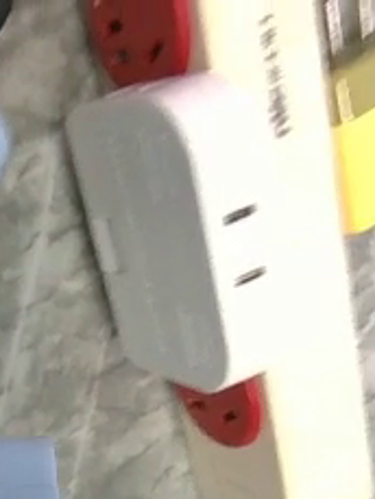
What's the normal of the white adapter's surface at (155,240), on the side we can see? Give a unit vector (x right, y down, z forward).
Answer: x=-0.81, y=0.30, z=-0.50
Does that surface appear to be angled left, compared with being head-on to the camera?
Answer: yes
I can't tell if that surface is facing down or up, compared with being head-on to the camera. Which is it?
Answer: down
